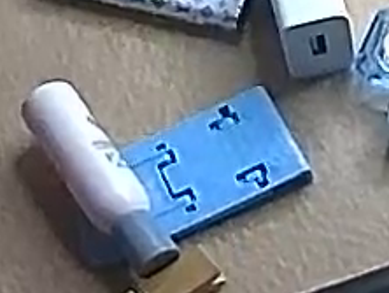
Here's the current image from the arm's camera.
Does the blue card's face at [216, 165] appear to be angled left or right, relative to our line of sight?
Left
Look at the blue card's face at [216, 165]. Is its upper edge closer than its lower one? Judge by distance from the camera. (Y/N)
N
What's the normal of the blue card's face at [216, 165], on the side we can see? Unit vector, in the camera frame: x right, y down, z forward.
[-0.24, -0.41, -0.88]
